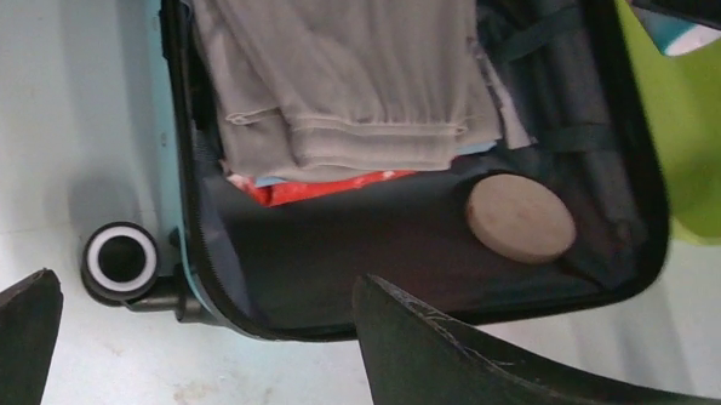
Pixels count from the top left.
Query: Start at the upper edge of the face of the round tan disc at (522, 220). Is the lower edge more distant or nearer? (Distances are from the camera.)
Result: Nearer.
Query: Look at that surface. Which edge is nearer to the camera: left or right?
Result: The left edge.
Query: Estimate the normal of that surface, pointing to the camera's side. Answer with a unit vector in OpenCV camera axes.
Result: x=0.29, y=-0.57, z=-0.77
